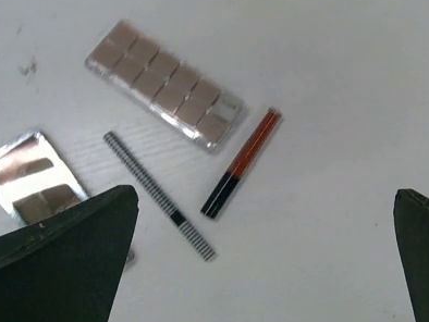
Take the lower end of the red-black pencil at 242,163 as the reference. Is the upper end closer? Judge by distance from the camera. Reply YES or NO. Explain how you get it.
Ends: upper 277,111; lower 205,215
Axis, lower to upper (right, down, forward): x=0.57, y=-0.81, z=0.16
Result: NO
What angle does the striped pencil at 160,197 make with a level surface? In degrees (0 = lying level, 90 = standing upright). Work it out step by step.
Ends: lower 213,259; upper 106,133
Axis, upper to lower (right, down, forward): x=0.65, y=0.74, z=-0.16
Up: x=-0.03, y=-0.19, z=-0.98
Result: 0°
